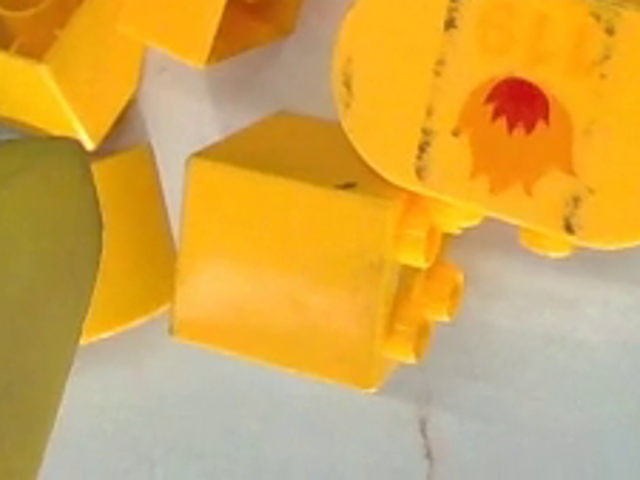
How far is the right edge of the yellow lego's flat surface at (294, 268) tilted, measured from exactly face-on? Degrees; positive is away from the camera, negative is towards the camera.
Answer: -28
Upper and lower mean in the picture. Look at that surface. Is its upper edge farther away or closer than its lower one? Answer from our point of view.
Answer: closer
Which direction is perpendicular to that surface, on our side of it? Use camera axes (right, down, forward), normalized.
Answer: (-0.42, 0.33, -0.85)
